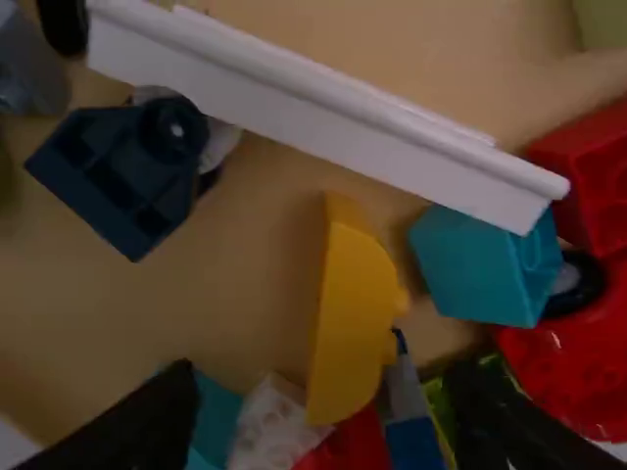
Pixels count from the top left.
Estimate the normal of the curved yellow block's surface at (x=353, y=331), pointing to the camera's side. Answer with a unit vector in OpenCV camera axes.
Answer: x=-0.01, y=0.35, z=-0.94
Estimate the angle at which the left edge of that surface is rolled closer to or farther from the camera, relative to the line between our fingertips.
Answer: 1 deg closer
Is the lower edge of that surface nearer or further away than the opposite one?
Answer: further away
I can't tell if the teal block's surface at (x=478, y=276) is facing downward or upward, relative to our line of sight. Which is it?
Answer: down
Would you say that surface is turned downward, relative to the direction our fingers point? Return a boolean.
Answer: true
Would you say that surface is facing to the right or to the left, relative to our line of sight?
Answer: left
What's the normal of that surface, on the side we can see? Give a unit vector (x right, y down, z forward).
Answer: x=-0.65, y=0.47, z=-0.60
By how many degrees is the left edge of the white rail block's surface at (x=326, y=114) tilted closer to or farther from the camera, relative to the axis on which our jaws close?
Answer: 3 deg farther
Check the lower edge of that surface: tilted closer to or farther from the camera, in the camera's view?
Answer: farther
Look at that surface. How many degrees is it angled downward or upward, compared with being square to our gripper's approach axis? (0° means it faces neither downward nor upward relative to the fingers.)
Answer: 5 deg down
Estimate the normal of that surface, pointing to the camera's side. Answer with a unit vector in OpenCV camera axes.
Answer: x=-0.08, y=0.50, z=-0.86
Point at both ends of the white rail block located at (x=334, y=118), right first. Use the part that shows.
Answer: (x=555, y=213) and (x=85, y=14)
